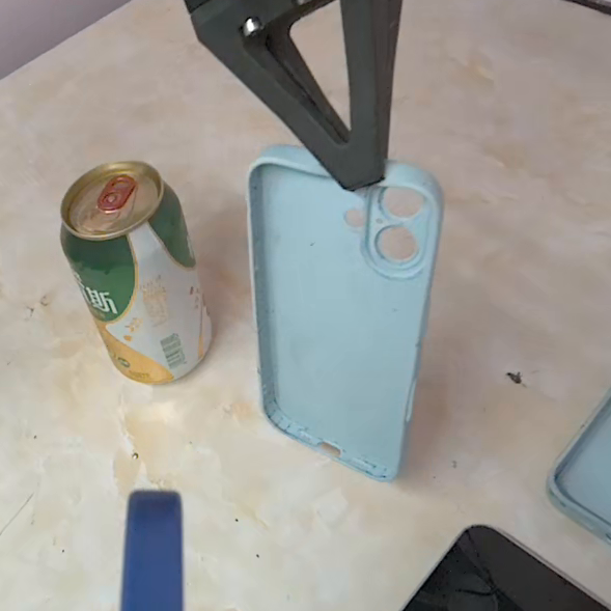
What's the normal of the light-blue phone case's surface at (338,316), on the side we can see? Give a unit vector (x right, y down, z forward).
x=-0.48, y=0.59, z=-0.65
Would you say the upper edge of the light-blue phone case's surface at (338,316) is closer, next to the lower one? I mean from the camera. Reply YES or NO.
YES
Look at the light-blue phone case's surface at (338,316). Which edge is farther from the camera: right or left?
the left edge
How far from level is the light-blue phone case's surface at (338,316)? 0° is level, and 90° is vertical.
82 deg
